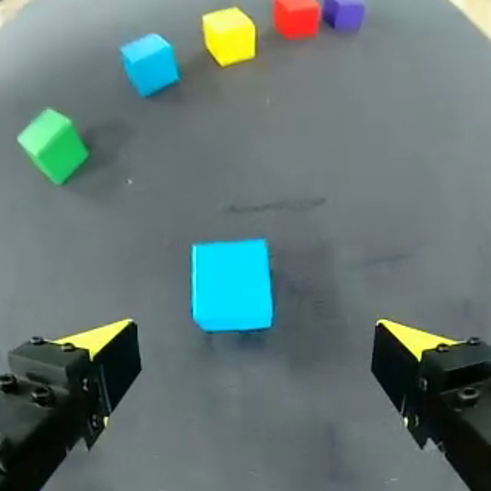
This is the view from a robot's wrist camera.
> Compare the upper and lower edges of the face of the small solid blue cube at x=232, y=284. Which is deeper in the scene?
Upper.
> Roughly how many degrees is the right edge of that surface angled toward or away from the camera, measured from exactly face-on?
Toward by 4 degrees.
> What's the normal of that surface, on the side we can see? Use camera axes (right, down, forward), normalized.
(-0.02, -0.38, -0.92)
